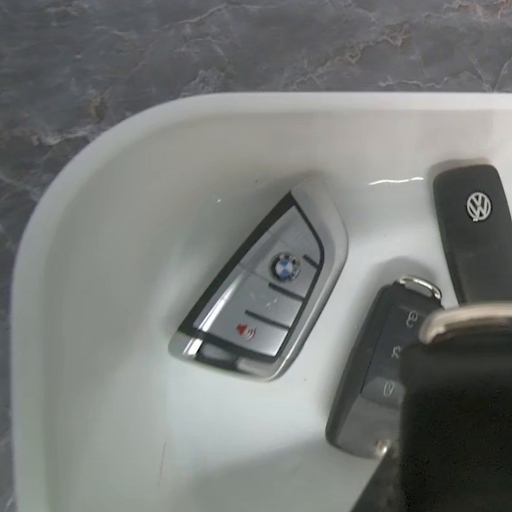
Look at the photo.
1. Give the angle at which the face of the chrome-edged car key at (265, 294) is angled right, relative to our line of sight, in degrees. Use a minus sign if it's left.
-5
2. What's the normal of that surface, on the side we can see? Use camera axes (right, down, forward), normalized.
(-0.11, -0.05, -0.99)
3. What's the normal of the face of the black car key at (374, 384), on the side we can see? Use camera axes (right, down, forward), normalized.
(-0.13, -0.05, -0.99)
